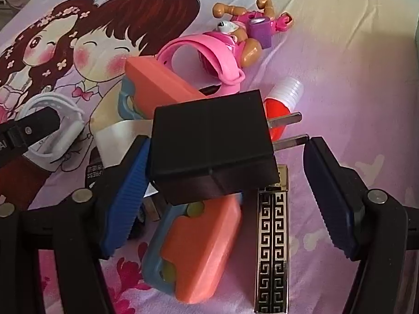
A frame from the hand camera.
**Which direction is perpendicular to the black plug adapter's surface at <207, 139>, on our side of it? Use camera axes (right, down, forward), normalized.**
x=-0.21, y=-0.45, z=-0.87

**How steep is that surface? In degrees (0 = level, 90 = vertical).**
4°

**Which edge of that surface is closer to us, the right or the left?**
the right edge

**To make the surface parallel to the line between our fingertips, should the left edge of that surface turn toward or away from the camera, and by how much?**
turn it toward the camera by 9°

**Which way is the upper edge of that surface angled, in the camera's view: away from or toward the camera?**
away from the camera

